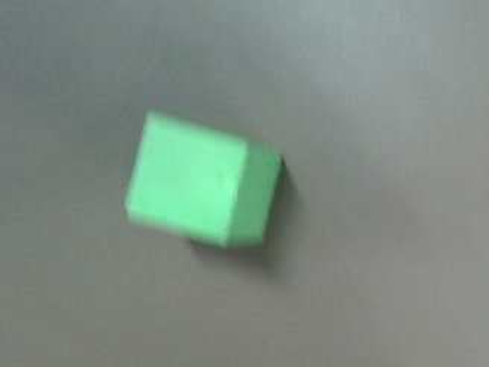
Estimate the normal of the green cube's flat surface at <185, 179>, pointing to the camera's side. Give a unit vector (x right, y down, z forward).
(-0.34, -0.08, -0.94)
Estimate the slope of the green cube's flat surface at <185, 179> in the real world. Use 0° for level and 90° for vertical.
1 deg
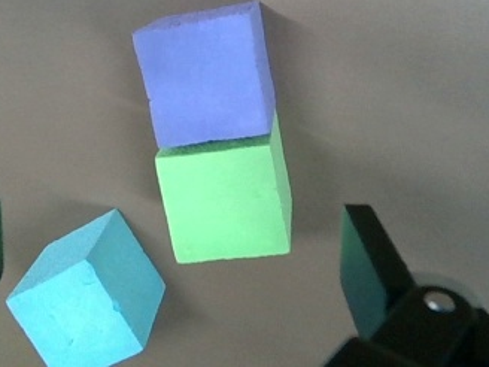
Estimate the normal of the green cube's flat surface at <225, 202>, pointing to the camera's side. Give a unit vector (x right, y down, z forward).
(-0.11, 0.40, -0.91)
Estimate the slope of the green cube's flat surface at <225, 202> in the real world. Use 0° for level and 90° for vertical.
1 deg
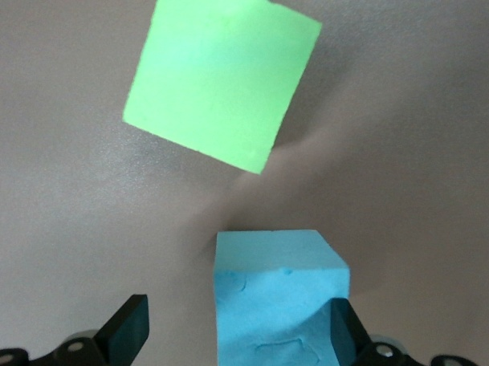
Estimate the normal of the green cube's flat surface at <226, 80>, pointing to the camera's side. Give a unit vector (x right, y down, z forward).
(-0.06, 0.22, -0.97)
